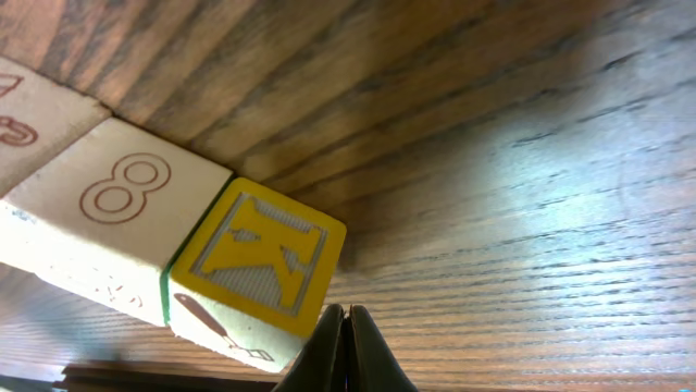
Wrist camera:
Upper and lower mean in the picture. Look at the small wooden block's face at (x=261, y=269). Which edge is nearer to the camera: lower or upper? Lower
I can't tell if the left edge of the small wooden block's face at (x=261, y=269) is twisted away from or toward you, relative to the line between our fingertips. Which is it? Toward
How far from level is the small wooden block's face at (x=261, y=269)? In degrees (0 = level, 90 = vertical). 83 degrees
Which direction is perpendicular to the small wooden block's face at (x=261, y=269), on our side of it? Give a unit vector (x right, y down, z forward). (0.28, -0.54, -0.80)
